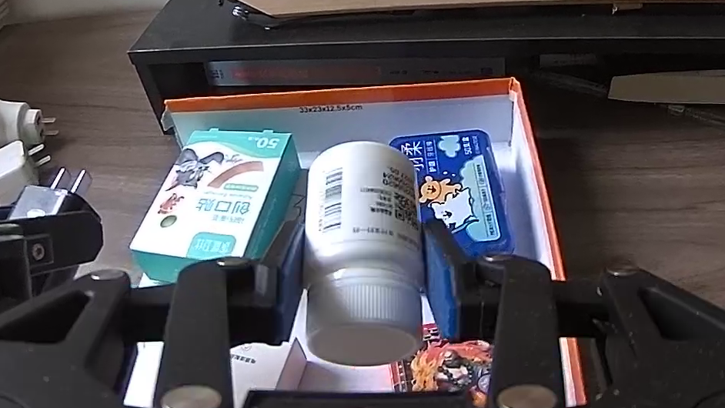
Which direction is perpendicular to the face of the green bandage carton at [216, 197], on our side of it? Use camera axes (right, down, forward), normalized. [-0.14, -0.65, -0.75]
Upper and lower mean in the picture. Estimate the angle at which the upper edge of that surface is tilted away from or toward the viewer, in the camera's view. 44° away
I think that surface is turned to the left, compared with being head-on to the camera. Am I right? yep
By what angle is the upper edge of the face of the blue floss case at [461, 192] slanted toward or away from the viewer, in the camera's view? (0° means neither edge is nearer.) 41° away
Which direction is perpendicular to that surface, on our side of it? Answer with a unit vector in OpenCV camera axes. [-0.12, -0.65, -0.75]
